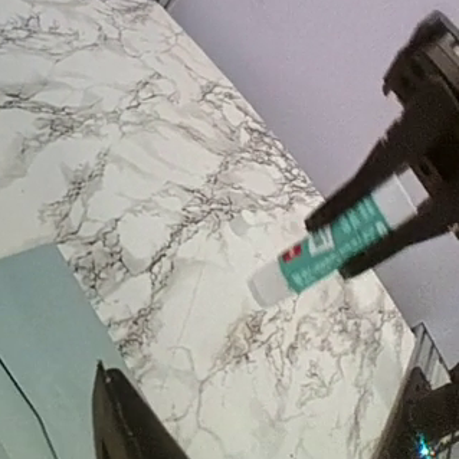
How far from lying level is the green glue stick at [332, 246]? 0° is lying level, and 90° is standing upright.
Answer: 74 deg
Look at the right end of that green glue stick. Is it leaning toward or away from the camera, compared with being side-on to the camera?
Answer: toward the camera
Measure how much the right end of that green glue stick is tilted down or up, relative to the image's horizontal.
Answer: 35 deg up
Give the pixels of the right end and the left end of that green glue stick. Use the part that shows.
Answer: [406, 191] and [255, 296]
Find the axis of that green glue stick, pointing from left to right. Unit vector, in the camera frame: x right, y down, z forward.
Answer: x=0.79, y=-0.53, z=-0.29
